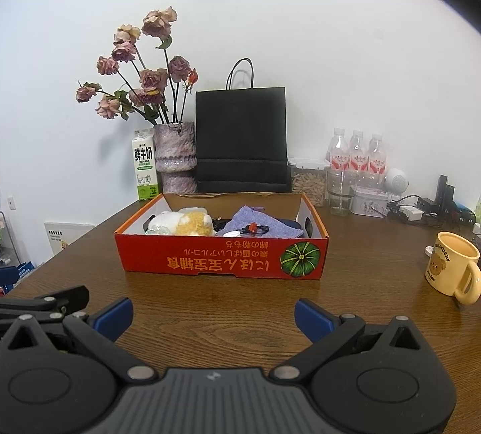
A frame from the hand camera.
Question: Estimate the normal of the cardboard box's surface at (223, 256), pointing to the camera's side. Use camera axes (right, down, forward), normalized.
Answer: x=-0.07, y=0.40, z=-0.91

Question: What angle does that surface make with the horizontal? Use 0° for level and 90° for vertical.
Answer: 88 deg

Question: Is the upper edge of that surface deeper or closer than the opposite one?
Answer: Closer

